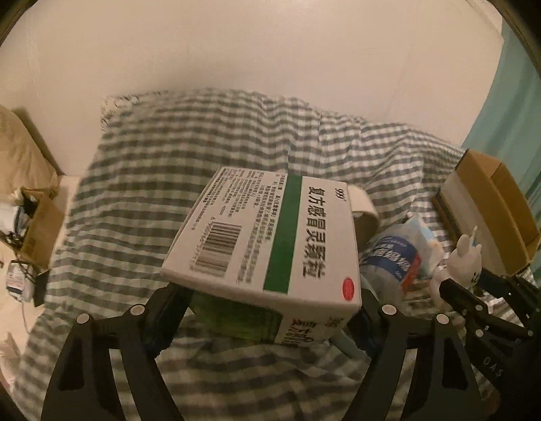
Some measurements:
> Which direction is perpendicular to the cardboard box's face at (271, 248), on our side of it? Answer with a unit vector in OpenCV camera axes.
x=0.05, y=-0.67, z=-0.74
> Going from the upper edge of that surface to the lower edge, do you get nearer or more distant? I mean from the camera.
Nearer
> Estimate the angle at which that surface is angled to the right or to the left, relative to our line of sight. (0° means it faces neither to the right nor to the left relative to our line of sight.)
4 degrees right
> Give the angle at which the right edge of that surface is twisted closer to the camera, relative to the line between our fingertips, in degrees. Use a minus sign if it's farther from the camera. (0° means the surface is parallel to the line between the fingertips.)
-1
